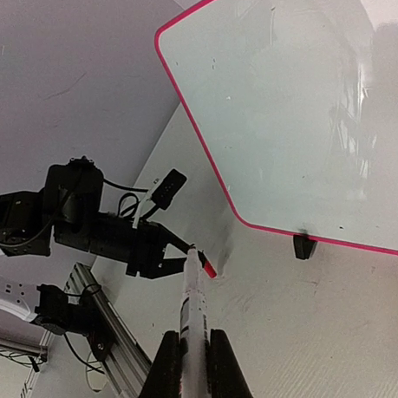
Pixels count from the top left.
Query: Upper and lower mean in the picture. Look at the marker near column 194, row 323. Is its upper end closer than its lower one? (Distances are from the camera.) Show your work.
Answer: Ends: upper column 195, row 248; lower column 193, row 397
Axis, lower to upper (right, down, forward): x=-0.01, y=-0.41, z=0.91
Result: no
